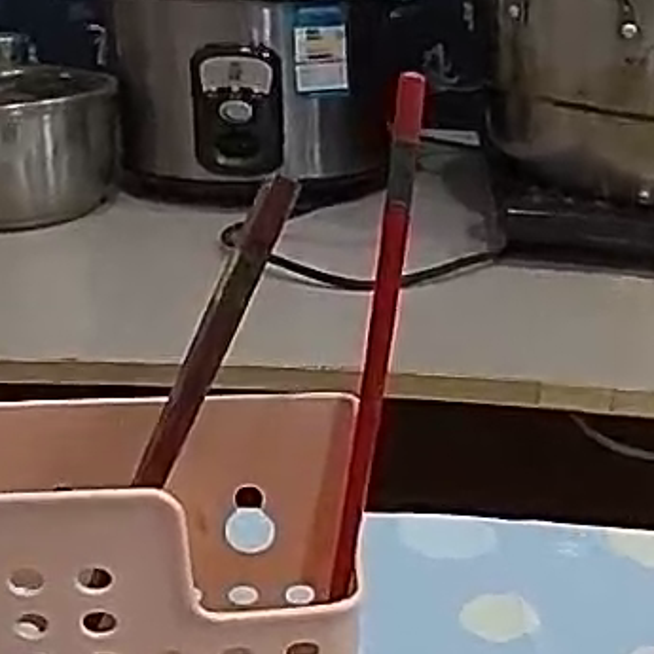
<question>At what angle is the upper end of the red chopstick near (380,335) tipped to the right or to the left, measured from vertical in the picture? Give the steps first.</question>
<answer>Ends: upper (413,71); lower (336,600)
Result: 8° to the right.</answer>
